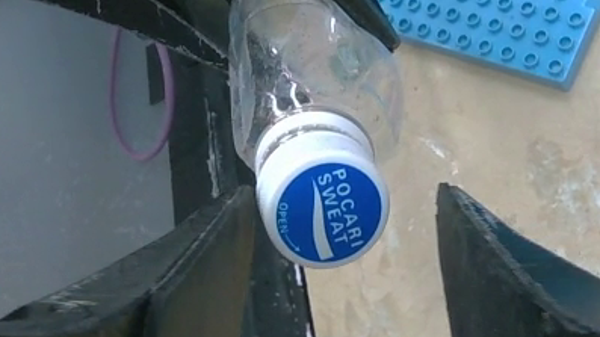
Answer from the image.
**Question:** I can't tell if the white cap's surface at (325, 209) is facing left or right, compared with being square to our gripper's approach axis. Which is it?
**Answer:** Right

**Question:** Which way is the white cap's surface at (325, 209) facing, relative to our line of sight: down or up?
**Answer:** Down

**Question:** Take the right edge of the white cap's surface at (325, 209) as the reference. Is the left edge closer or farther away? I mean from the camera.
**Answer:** Closer

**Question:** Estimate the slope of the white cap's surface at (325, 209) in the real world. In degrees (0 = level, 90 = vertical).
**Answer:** 51 degrees

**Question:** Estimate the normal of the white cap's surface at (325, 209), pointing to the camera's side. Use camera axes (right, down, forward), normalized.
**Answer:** x=0.13, y=0.33, z=-0.94

